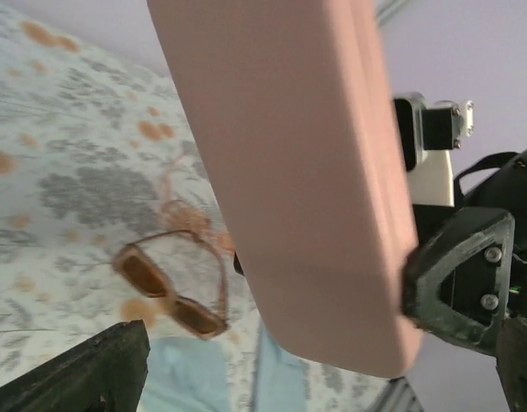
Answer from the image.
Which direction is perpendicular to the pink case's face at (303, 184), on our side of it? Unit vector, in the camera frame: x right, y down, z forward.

[-0.59, 0.46, -0.67]

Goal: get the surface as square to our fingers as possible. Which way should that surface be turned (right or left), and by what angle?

turn it right by 29 degrees

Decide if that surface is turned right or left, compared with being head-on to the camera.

left

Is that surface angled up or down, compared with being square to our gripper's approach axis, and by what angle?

down by 6 degrees

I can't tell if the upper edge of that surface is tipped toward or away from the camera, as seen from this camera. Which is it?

toward

